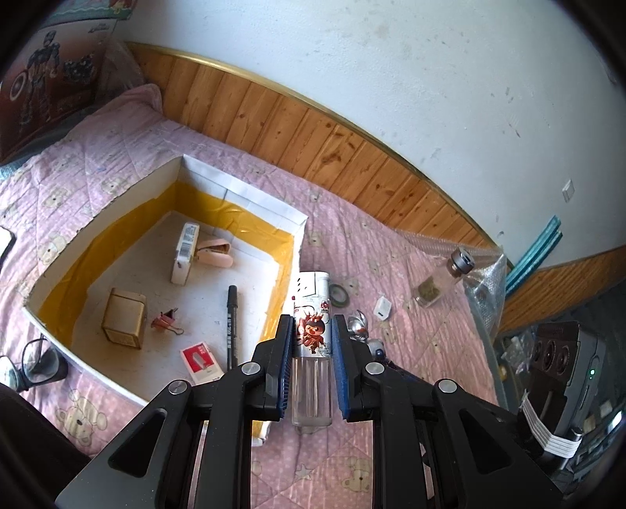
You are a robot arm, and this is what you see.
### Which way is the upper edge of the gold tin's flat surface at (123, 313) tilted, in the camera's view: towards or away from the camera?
away from the camera

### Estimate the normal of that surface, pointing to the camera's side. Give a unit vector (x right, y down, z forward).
[0.50, -0.62, -0.61]

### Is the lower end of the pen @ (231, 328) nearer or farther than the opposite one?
nearer

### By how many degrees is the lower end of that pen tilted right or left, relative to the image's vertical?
0°

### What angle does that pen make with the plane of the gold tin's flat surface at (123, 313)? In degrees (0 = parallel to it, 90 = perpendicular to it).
1°

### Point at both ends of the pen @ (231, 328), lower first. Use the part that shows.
(232, 371) and (232, 285)

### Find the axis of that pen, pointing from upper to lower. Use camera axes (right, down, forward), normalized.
[0.16, 0.75, -0.64]

